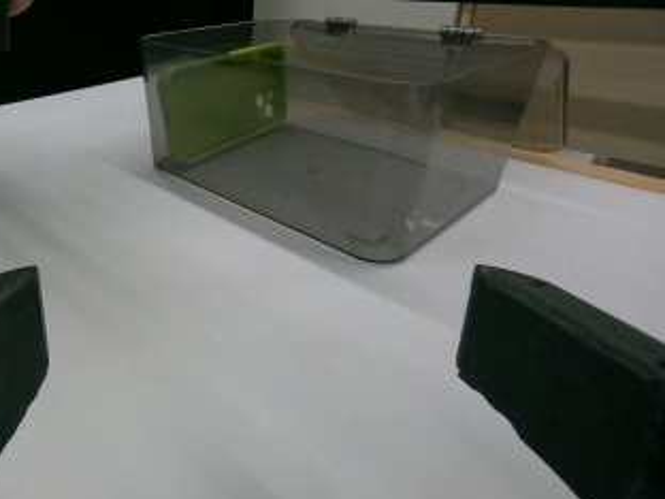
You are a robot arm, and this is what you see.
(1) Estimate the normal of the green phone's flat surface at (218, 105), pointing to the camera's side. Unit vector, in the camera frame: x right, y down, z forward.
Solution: x=-0.60, y=0.38, z=-0.70
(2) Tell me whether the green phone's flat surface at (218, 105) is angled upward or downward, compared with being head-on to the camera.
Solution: Down
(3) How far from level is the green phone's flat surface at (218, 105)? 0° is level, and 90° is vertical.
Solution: 89°
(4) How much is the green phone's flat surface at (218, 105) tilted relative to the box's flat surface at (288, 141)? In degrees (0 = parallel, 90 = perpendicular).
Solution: 1°
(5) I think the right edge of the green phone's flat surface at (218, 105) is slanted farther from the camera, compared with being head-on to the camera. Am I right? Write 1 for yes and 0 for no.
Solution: 0
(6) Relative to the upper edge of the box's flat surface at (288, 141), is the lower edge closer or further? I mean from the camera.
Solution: Further
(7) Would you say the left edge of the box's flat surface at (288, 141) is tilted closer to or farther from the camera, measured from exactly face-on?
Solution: Farther
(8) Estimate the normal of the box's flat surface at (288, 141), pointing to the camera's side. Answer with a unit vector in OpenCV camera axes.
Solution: x=-0.59, y=0.39, z=-0.71
